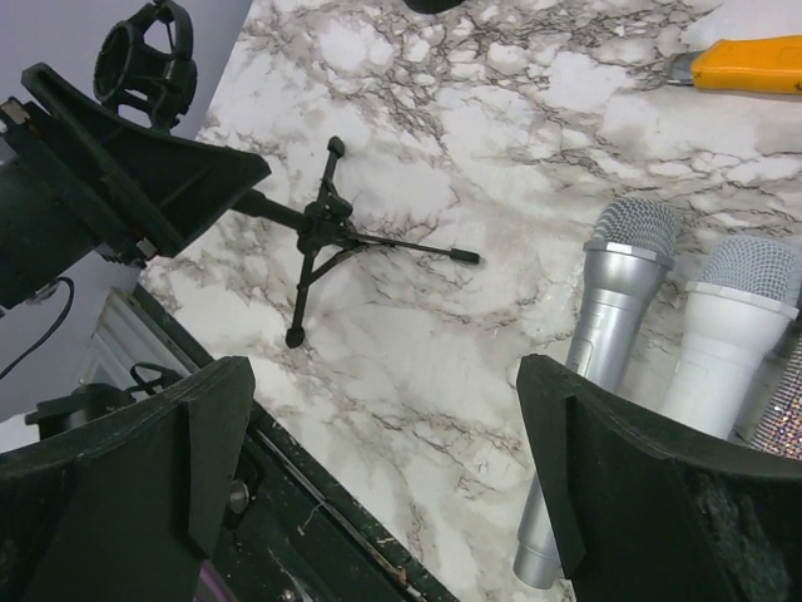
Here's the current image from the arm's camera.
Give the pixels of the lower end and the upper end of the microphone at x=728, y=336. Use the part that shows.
x=694, y=428 and x=764, y=238
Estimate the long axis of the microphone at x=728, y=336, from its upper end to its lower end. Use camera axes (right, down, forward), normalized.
(-0.21, 0.96, 0.20)
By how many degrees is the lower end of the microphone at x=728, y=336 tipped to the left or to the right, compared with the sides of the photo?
left by 20 degrees
